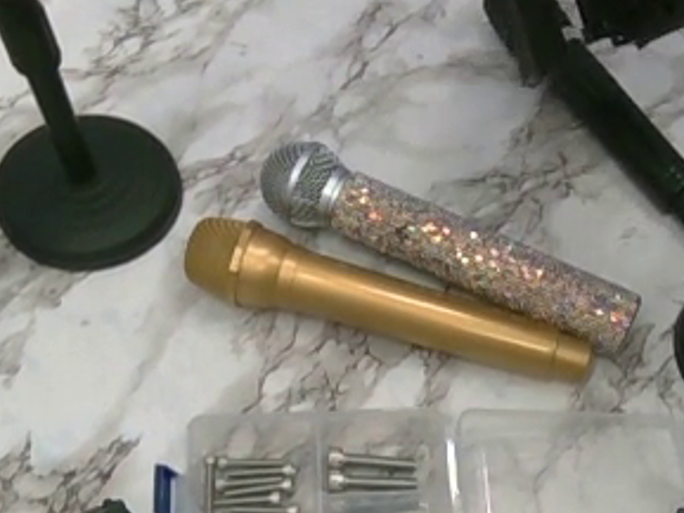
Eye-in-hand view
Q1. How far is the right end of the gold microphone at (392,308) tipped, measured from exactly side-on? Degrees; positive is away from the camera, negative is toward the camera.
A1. -2

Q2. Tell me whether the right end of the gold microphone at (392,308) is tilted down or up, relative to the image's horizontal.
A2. Down.

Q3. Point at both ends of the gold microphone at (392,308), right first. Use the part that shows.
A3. (590,365) and (187,249)

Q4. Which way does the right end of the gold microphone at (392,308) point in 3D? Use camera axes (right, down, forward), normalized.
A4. (0.96, 0.27, -0.09)

